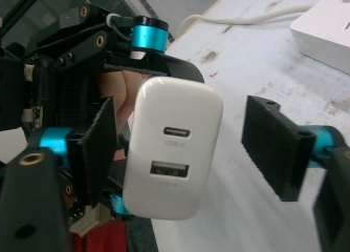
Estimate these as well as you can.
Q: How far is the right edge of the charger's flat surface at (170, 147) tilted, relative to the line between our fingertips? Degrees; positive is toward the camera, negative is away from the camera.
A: -3
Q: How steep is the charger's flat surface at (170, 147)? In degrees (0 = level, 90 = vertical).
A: 70 degrees
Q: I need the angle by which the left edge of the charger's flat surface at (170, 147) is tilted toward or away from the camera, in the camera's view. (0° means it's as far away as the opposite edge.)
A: 5 degrees toward
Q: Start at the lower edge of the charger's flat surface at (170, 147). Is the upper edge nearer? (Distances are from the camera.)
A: yes
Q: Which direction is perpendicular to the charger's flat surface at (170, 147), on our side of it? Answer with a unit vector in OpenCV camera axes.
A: x=0.11, y=0.17, z=-0.98
